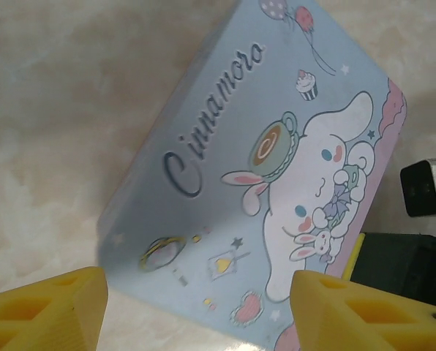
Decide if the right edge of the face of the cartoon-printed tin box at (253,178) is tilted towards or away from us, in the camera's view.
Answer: Away from us.
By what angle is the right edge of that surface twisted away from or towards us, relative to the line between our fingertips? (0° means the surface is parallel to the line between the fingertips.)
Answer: Away from us by 22 degrees.
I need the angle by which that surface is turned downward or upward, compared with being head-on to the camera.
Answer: Downward by 3 degrees.
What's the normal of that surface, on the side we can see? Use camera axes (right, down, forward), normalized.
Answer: [0.43, 0.04, -0.90]
